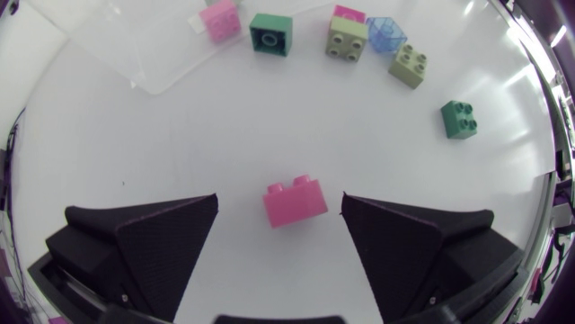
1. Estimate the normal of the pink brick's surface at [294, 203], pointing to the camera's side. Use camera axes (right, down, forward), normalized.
(0.03, -0.21, -0.98)
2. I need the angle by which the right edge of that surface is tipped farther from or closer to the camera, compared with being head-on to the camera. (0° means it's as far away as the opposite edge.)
4° farther.
